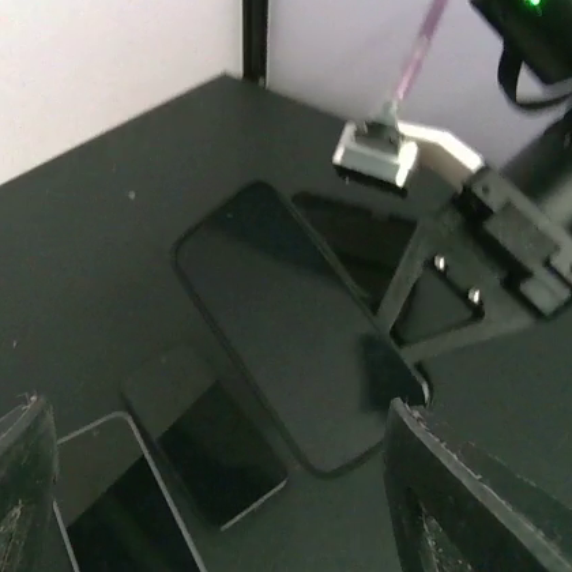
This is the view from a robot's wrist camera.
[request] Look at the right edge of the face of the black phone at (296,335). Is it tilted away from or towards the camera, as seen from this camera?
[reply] towards
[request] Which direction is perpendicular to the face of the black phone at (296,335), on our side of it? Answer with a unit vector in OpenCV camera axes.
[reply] x=-0.23, y=-0.07, z=-0.97
